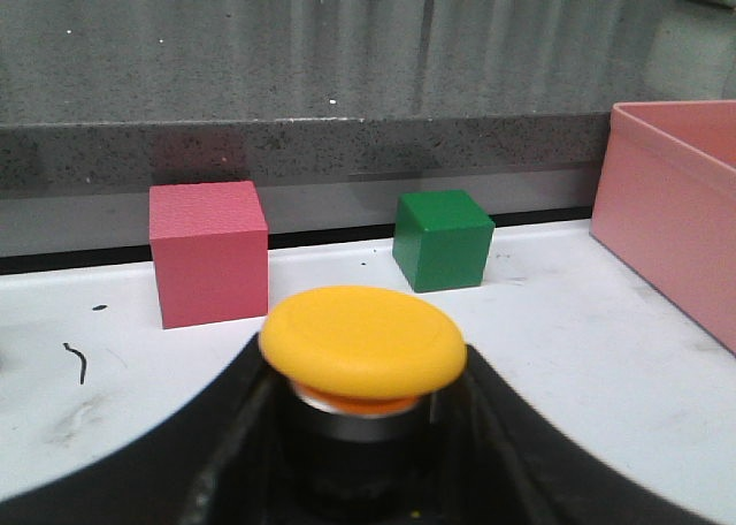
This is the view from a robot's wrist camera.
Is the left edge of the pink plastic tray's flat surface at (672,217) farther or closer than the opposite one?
farther
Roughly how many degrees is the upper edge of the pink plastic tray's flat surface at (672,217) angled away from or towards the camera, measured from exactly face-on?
11 deg towards
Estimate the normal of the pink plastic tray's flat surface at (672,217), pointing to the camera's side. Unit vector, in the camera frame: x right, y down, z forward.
[-0.95, 0.16, -0.26]
